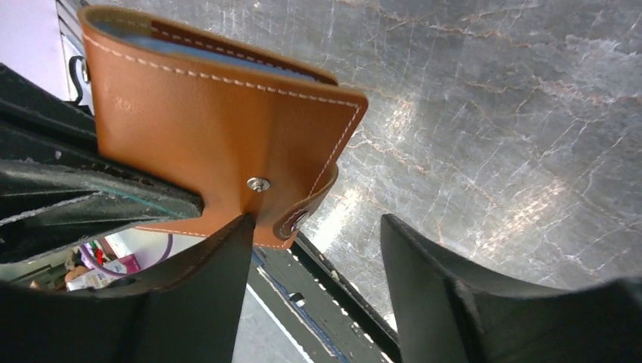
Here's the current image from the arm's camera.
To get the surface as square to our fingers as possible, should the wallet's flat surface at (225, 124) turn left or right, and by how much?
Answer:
turn it left by 2°
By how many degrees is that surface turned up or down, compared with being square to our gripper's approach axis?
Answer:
down by 2°
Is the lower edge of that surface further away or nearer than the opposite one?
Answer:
further away
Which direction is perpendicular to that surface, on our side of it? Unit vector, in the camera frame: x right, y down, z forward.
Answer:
[0.03, 0.79, -0.61]
